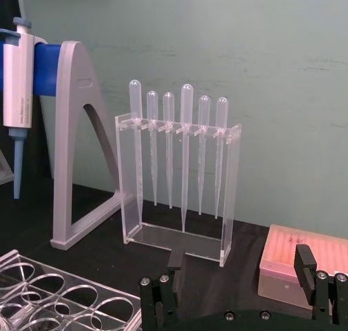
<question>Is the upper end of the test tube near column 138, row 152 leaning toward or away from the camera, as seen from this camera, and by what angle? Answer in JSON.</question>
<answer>{"direction": "toward", "degrees": 22}</answer>
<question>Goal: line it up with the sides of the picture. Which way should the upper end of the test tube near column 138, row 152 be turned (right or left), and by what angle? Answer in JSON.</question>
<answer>{"turn": "right", "degrees": 2}</answer>
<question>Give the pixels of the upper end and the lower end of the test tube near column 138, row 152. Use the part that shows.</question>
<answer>column 135, row 80 and column 141, row 222</answer>
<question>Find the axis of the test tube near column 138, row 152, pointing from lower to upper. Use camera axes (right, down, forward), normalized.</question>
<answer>x=0.01, y=-0.92, z=-0.40</answer>
